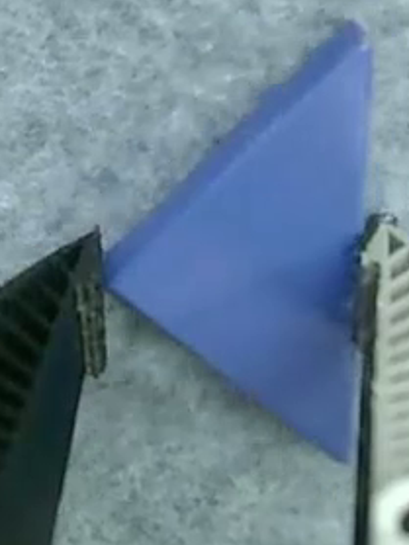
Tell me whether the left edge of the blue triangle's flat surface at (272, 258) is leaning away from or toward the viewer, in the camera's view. Toward the viewer
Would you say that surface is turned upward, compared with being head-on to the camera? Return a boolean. False
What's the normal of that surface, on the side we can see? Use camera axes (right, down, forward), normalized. [0.09, 0.52, -0.85]
